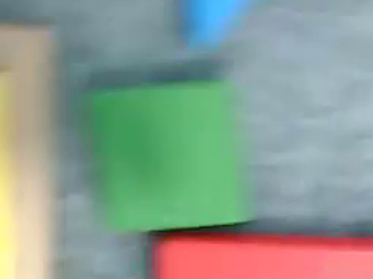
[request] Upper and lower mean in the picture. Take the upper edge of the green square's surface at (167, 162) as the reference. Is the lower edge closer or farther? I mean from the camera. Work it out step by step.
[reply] Normal (right, down, forward): (-0.03, 0.13, -0.99)
Result: Farther
